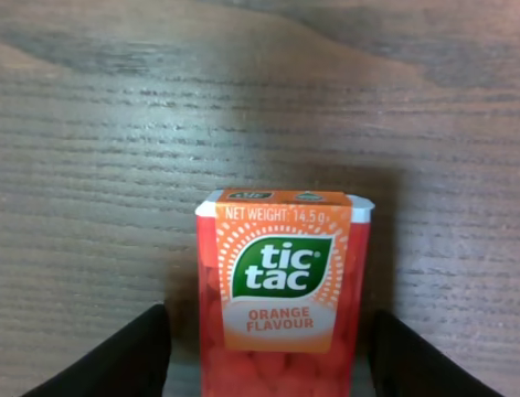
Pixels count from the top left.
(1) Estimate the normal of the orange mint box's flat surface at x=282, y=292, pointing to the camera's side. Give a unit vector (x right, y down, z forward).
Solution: x=-0.03, y=0.24, z=-0.97
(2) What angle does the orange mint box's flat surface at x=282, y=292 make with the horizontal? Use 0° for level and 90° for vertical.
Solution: 3°
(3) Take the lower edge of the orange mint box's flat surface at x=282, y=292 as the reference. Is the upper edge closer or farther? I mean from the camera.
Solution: Closer
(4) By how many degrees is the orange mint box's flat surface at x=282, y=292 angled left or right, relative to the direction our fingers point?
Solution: 3° right
